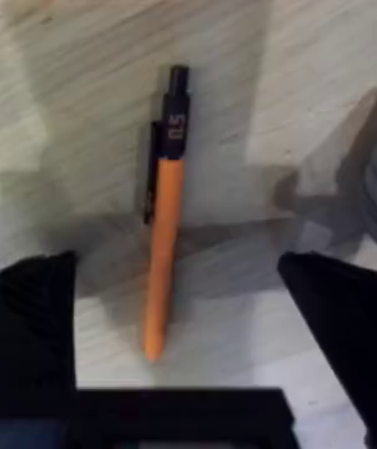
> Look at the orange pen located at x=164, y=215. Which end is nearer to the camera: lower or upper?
Upper.
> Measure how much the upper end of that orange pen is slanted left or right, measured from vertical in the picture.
4 deg right.
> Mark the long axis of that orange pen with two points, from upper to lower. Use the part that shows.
x=174, y=66 and x=153, y=360
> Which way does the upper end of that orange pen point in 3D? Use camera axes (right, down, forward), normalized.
[0.09, -0.85, -0.52]
